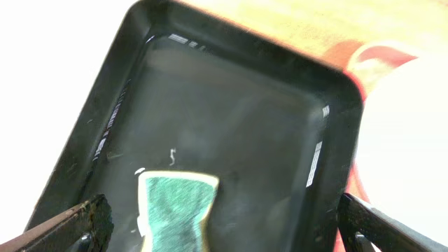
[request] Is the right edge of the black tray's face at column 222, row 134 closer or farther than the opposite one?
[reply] farther
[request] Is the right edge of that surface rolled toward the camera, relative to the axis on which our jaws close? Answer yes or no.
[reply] no
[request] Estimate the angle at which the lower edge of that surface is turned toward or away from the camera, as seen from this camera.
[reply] 6 degrees toward the camera
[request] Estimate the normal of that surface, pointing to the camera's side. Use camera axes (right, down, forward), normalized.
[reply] x=0.17, y=-0.14, z=-0.98
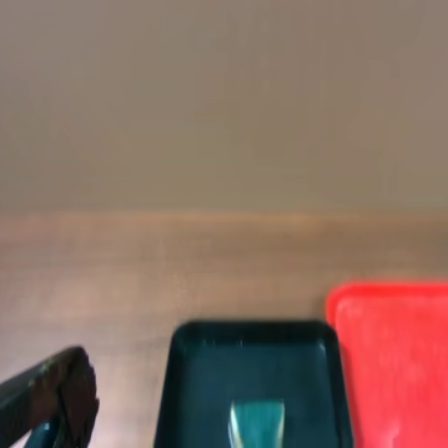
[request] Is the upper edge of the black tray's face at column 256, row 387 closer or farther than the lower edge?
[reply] farther
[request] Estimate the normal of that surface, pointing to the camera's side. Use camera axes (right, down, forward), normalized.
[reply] x=-0.04, y=-0.73, z=-0.68
